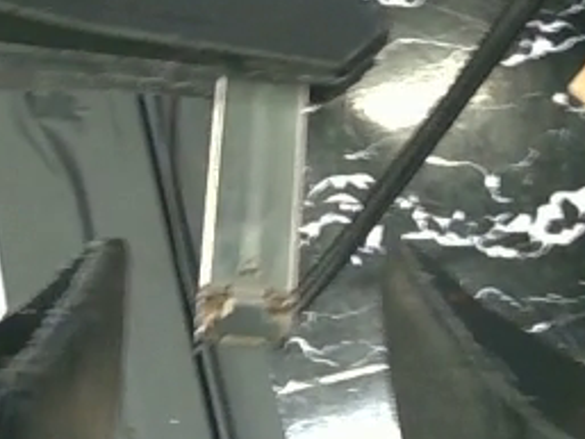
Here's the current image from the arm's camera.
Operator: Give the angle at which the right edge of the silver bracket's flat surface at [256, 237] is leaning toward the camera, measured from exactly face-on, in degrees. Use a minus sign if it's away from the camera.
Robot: -6
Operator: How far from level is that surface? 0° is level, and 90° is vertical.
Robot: 26°
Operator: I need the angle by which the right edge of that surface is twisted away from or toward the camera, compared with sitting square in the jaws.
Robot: away by 6°
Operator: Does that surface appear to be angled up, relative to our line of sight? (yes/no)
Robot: yes
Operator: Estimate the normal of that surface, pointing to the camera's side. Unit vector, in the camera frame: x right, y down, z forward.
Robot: x=0.13, y=-0.23, z=-0.96
